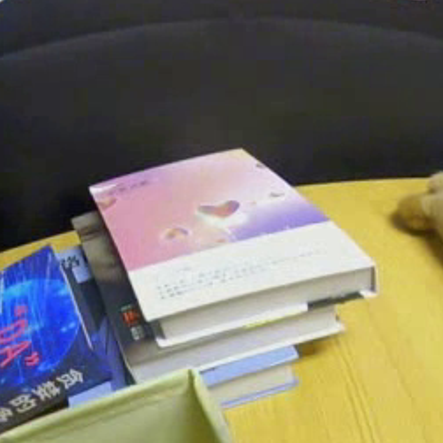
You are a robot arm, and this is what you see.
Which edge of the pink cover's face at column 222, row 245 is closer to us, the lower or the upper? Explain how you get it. Normal (right, down, forward): [-0.19, -0.84, -0.50]
Result: Lower.
